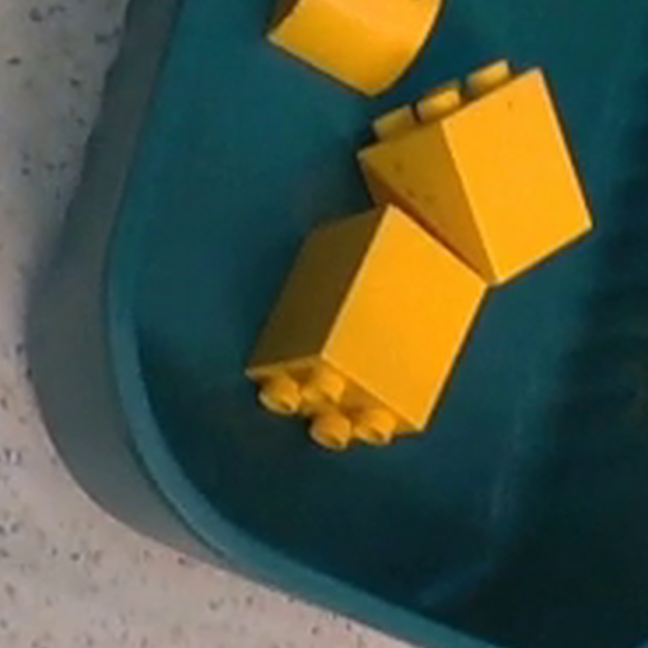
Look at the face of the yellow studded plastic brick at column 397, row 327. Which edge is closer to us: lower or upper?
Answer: Lower
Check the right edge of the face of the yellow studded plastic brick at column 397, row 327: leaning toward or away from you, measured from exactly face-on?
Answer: Away
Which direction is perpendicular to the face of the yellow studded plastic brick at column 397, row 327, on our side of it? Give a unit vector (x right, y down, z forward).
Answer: [0.57, -0.12, -0.82]
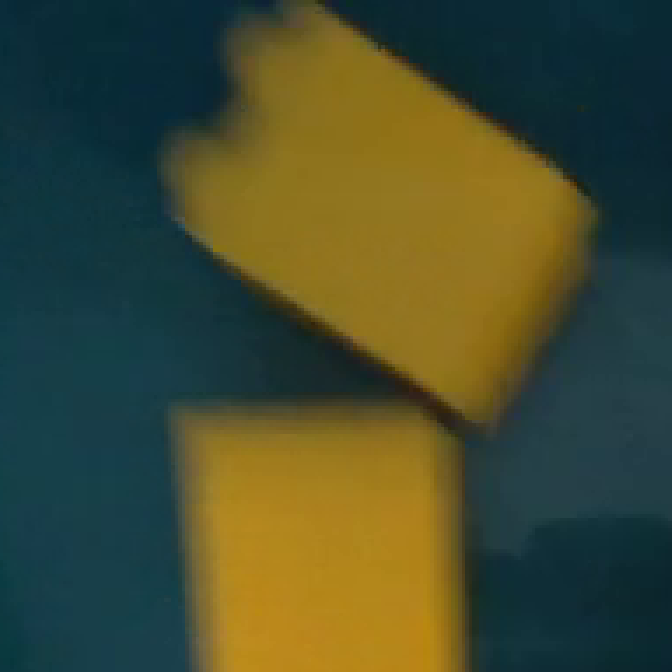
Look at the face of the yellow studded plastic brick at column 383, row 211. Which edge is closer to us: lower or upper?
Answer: Lower
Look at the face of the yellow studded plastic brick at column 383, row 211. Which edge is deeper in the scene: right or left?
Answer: Left
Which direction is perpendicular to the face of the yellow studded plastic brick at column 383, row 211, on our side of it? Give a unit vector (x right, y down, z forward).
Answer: [-0.17, -0.16, -0.97]
